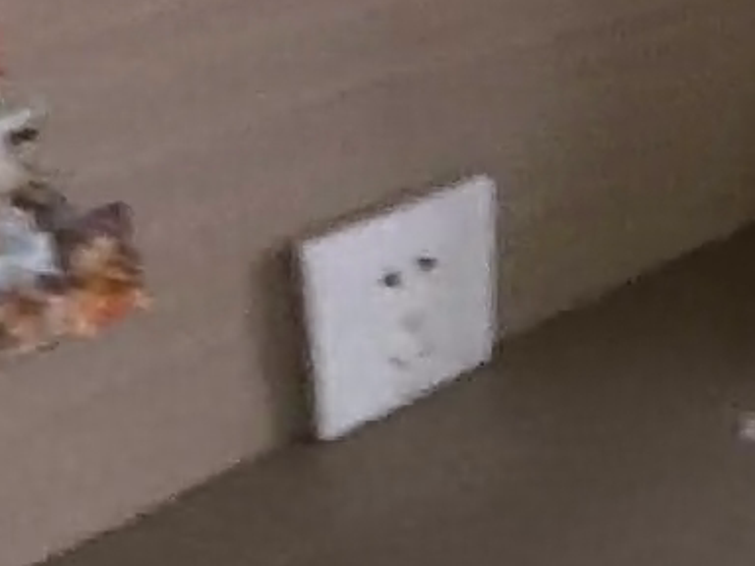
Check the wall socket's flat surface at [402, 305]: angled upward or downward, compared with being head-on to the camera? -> down
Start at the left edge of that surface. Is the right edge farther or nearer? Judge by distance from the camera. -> farther
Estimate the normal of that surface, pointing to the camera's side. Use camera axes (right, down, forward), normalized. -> x=0.60, y=0.38, z=-0.71
